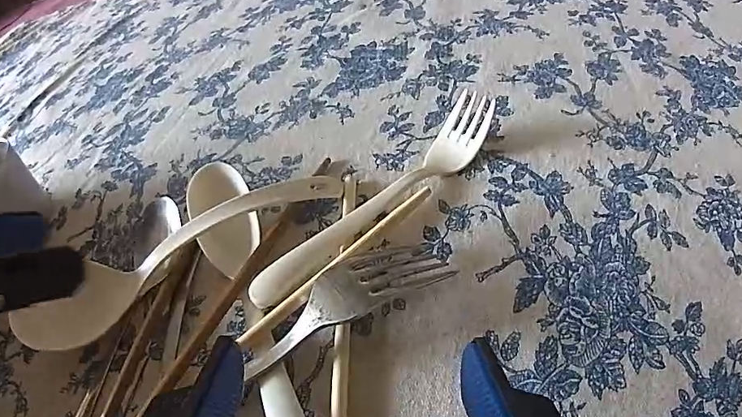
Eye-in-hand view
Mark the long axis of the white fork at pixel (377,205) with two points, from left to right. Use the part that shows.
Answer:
(253,301) and (501,109)
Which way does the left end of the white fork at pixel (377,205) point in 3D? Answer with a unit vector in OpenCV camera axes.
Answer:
x=-0.71, y=0.55, z=-0.44
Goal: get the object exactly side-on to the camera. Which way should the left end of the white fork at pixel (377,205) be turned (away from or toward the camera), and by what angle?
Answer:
turn it away from the camera by 30°
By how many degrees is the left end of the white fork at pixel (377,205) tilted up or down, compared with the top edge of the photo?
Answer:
down by 38°
